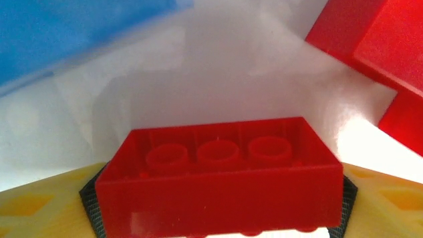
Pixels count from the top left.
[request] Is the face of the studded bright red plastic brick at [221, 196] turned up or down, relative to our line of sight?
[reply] Down.
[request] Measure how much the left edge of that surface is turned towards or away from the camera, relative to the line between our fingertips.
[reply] 1° towards.
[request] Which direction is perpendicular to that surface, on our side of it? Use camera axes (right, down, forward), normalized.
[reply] (0.00, 0.30, -0.95)
